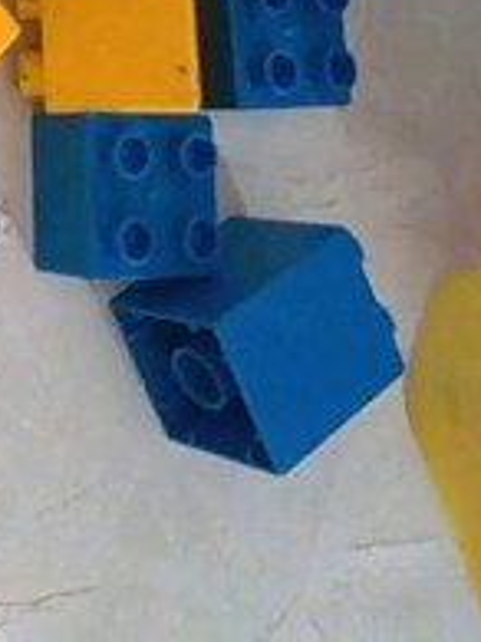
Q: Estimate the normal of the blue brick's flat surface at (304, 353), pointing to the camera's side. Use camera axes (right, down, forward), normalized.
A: [0.70, 0.08, -0.71]
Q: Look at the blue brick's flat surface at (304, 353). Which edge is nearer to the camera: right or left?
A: The left edge
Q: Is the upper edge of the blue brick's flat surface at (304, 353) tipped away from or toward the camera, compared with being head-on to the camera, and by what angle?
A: Toward the camera by 8°
